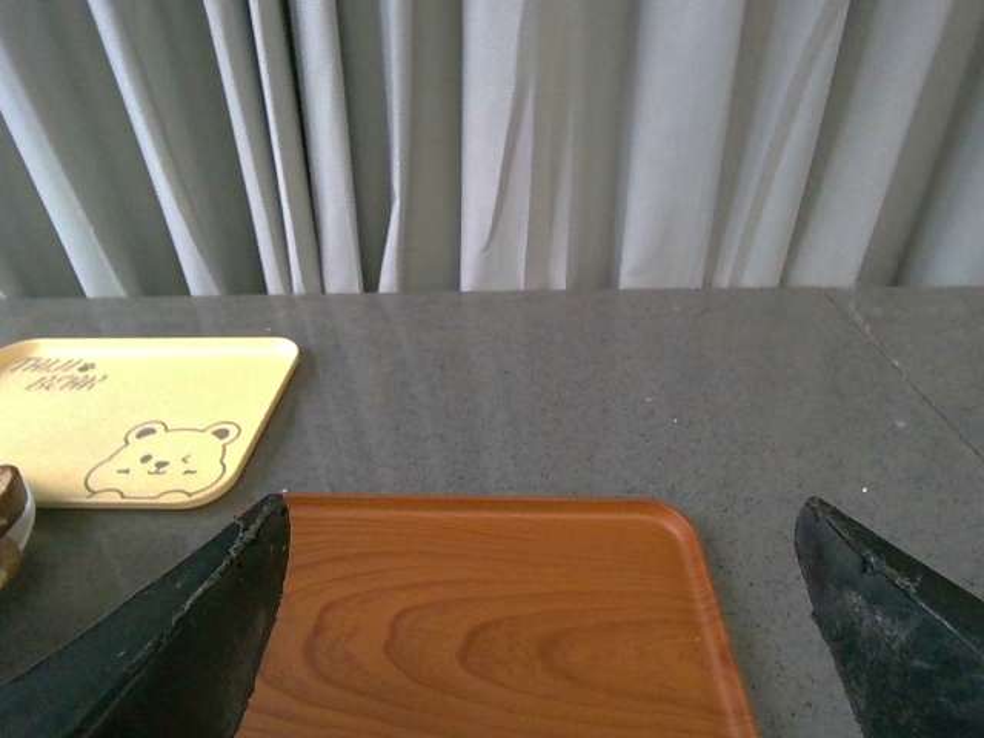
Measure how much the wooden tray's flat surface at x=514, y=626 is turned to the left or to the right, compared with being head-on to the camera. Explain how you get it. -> Normal (right, down, forward): x=-0.02, y=-0.84, z=-0.54
Result: 0°
